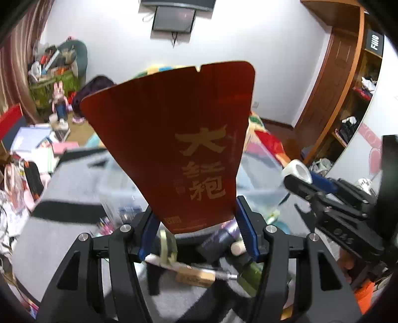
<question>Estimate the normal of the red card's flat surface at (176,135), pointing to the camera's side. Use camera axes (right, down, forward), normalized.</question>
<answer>(0.16, 0.67, -0.73)</answer>
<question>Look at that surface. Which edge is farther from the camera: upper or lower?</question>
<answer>The lower edge.</answer>
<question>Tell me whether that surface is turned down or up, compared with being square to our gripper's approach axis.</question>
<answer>Down.</answer>
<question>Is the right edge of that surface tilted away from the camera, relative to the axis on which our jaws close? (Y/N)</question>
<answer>Y</answer>
